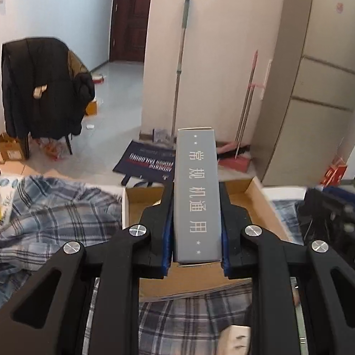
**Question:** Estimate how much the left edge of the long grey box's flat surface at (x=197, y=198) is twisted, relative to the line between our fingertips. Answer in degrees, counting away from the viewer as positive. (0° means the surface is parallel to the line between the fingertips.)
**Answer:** 1

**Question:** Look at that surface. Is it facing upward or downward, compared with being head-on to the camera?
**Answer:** up

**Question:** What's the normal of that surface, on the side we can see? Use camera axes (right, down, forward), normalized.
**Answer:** (-0.07, -0.46, -0.89)

